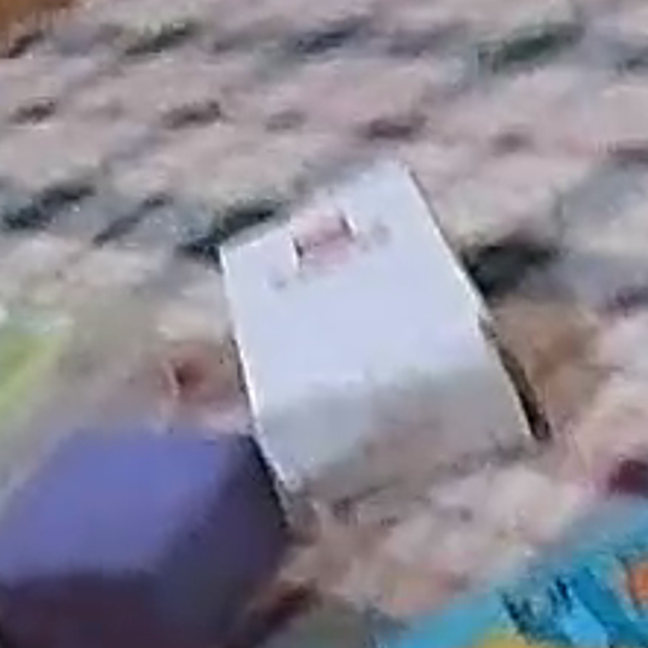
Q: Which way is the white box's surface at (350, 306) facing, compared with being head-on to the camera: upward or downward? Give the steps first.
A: Normal (right, down, forward): [-0.38, -0.83, -0.42]
Result: Up
